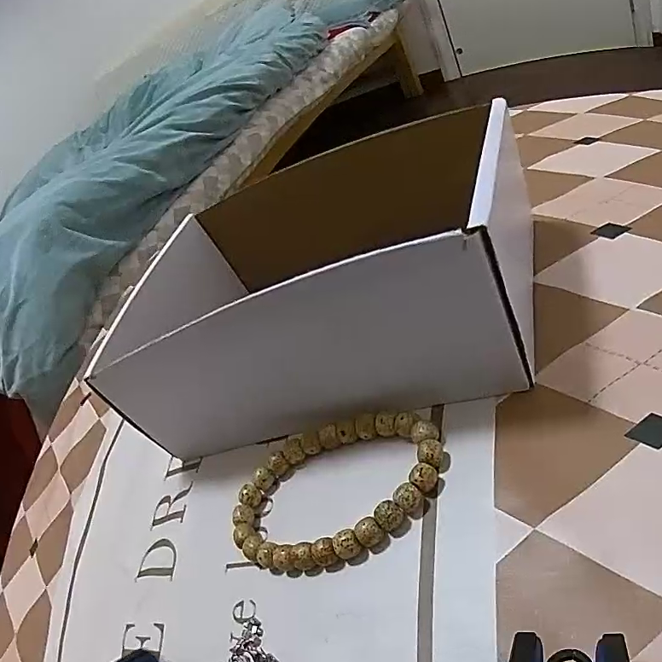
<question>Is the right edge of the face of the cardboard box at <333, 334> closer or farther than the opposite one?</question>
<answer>closer</answer>
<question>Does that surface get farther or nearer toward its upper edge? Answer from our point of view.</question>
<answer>nearer</answer>
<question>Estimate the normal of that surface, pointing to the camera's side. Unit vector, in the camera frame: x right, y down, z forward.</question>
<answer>x=-0.21, y=0.70, z=-0.69</answer>
